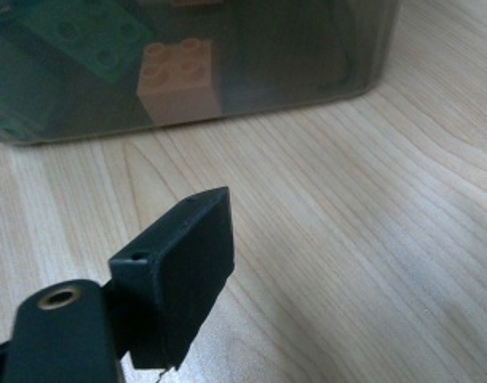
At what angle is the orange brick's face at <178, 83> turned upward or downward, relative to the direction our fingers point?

Down by 37°.

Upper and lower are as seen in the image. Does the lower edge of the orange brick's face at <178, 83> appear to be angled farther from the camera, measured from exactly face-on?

Yes.

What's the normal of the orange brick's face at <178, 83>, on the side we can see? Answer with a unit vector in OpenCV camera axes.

x=0.07, y=0.80, z=-0.59

